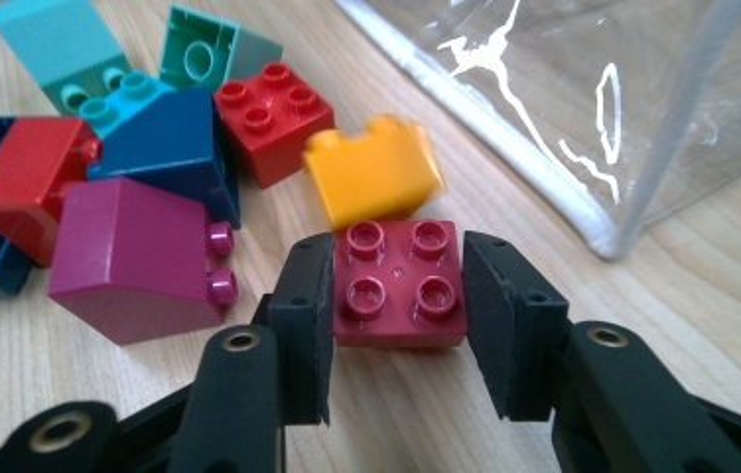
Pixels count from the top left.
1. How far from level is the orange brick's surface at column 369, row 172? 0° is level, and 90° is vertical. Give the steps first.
Normal (right, down, forward): [0.12, -0.22, -0.97]
Up: [0.01, -0.55, -0.84]
Result: 21°
